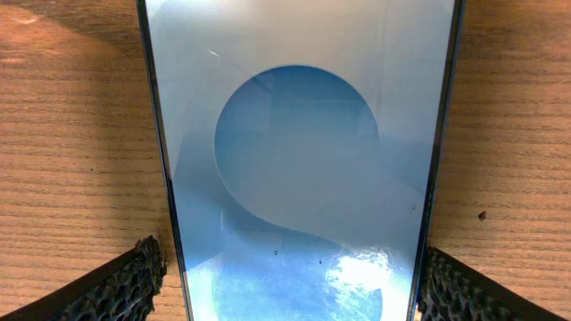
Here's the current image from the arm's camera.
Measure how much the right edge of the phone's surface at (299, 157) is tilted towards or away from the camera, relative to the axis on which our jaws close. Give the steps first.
Normal (right, down, forward): [-0.06, 0.32, -0.95]
Line between the fingertips: [1.00, 0.01, -0.01]
Result: 3 degrees towards.
